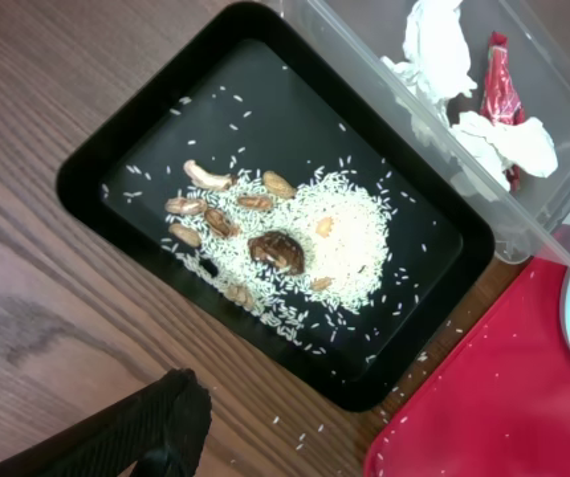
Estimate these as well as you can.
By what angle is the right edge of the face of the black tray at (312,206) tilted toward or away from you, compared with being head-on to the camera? away by 6°
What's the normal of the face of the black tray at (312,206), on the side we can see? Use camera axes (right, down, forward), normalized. [0.05, 0.06, -1.00]
